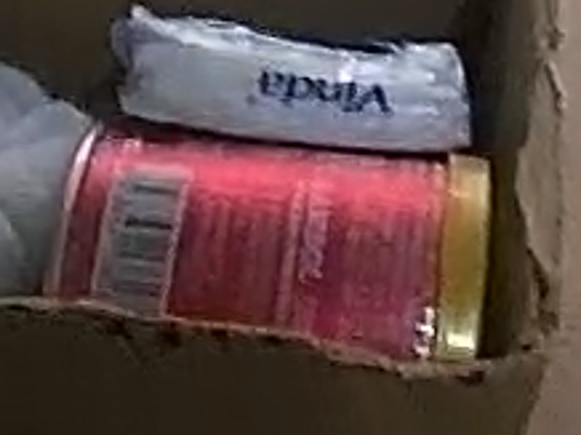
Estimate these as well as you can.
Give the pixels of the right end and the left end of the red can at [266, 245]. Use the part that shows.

[486, 275] and [44, 215]

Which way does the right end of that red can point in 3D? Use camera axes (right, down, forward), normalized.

(0.99, 0.13, -0.08)

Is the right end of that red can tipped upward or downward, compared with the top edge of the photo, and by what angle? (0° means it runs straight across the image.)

8° down

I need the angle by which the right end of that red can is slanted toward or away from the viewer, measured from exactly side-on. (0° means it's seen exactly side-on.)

6° toward

